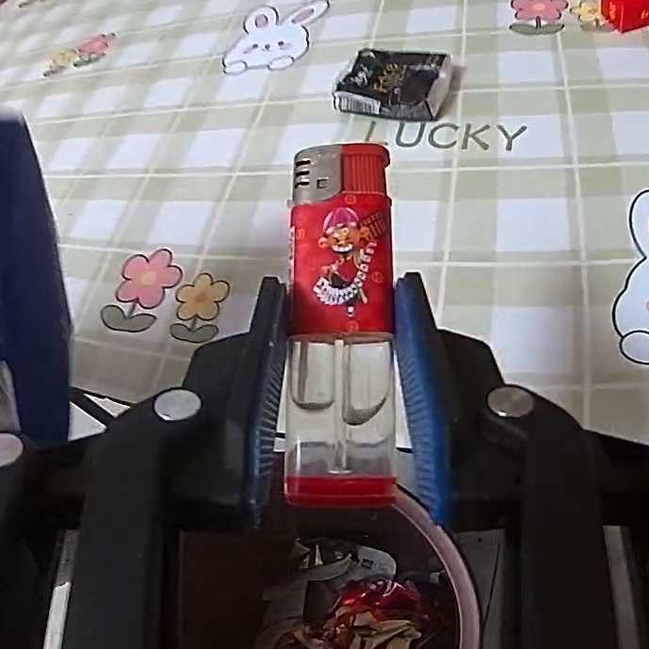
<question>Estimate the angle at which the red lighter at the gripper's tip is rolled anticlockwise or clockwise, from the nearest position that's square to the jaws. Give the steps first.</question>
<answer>Ends: upper (x=342, y=144); lower (x=338, y=506)
Axis, lower to upper (right, down, forward): (0.02, -0.99, 0.14)
Fingers: (0.02, -0.53, 0.85)
Result: clockwise by 1°</answer>
